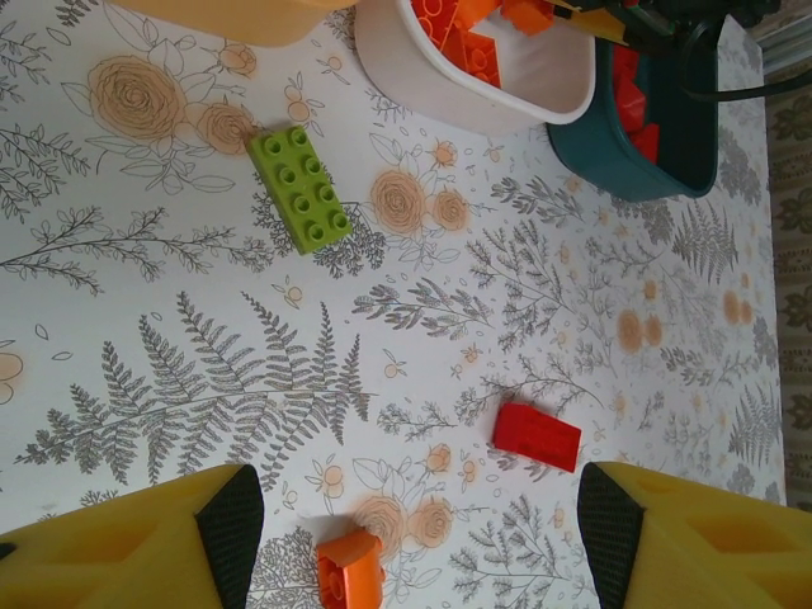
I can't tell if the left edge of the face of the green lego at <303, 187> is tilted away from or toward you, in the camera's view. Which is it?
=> toward
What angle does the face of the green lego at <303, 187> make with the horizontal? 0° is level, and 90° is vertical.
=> 3°
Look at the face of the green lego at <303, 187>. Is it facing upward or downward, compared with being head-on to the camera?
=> up
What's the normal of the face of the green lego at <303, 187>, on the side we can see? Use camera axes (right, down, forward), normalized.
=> [0.53, -0.07, -0.84]
